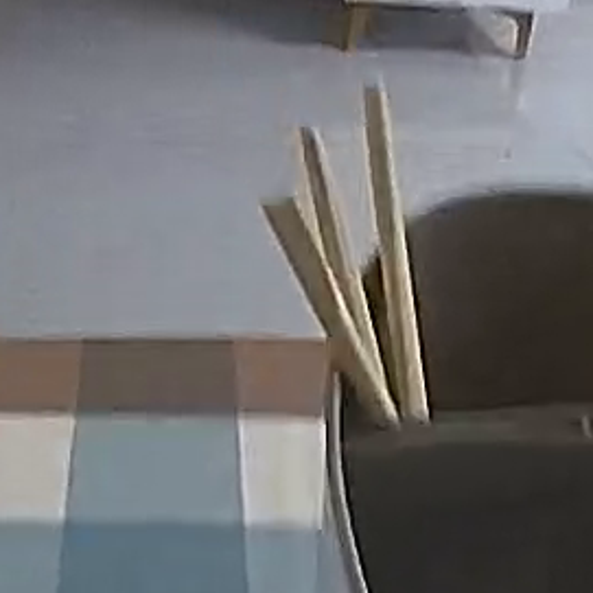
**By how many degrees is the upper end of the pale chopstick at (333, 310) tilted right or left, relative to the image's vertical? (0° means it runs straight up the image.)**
26° left.

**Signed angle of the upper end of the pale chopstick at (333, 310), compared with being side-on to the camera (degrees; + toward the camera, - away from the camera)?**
30

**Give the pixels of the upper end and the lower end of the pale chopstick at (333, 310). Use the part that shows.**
(277, 195) and (389, 425)

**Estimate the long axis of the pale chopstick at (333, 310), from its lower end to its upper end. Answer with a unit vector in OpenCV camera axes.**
(-0.40, -0.78, -0.48)

